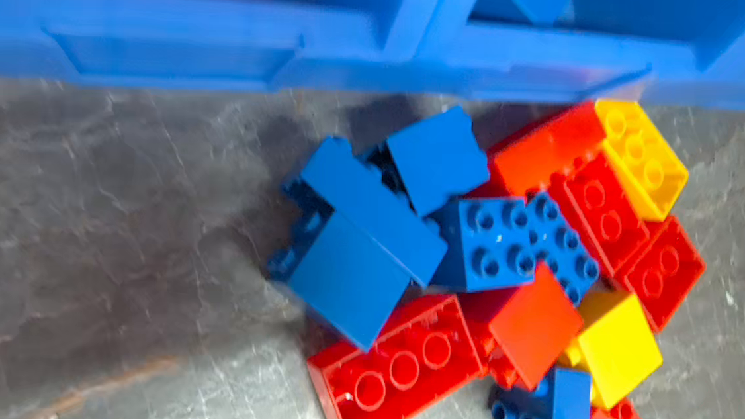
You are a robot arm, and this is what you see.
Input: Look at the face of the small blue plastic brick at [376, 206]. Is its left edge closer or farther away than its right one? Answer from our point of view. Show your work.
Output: Normal (right, down, forward): (0.45, -0.10, -0.89)
Result: closer
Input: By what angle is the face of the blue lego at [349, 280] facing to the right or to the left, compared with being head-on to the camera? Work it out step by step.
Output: Normal (right, down, forward): (0.44, -0.10, -0.89)
Result: 24° right
